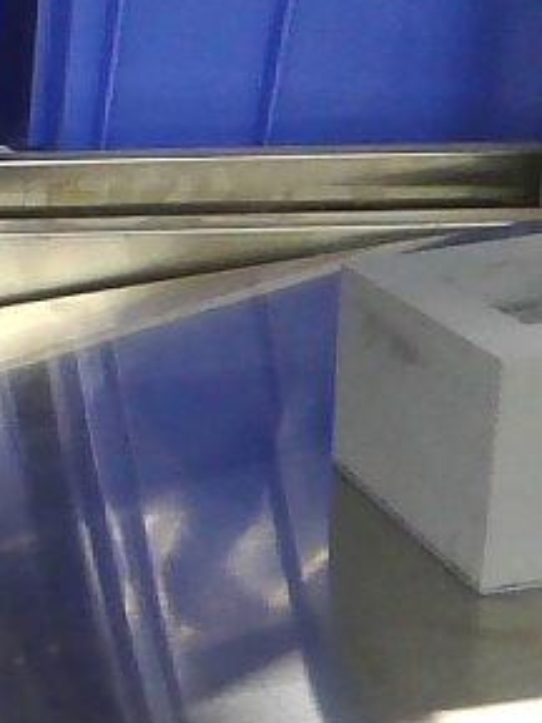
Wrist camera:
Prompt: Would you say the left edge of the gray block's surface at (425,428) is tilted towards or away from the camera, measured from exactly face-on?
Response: Away.

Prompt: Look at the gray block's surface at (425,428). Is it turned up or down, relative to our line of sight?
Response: Down.

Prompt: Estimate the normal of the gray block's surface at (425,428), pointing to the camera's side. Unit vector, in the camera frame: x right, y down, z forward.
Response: (-0.89, 0.08, -0.45)

